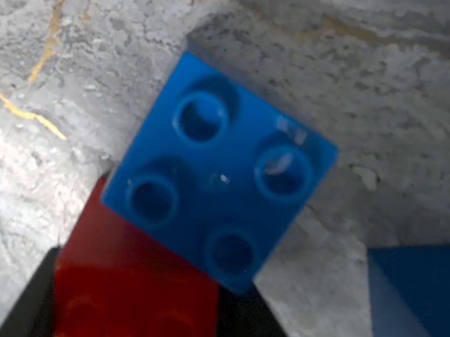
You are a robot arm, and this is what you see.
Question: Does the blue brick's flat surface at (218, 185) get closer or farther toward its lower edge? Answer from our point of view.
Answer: farther

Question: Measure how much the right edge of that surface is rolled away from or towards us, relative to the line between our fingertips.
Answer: 7° towards

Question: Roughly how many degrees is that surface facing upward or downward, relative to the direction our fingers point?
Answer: 23° up

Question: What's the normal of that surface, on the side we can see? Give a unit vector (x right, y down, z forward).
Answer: x=0.08, y=0.33, z=-0.94

